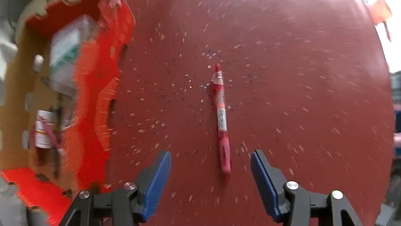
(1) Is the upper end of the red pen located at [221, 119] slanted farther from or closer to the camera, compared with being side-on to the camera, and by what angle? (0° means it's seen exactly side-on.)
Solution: farther from the camera by 5 deg
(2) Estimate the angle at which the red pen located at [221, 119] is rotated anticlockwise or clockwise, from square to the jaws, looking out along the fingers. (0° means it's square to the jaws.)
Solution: anticlockwise by 6 deg
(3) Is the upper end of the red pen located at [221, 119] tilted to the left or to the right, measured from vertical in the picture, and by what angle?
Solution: to the left by 6 deg
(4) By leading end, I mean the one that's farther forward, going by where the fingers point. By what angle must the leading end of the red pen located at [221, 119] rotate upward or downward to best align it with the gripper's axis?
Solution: turn it downward by 67 deg
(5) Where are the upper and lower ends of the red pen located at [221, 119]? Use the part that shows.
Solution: [215, 64] and [226, 174]
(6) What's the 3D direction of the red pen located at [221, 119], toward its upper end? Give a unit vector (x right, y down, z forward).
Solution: x=-0.09, y=-0.99, z=0.12
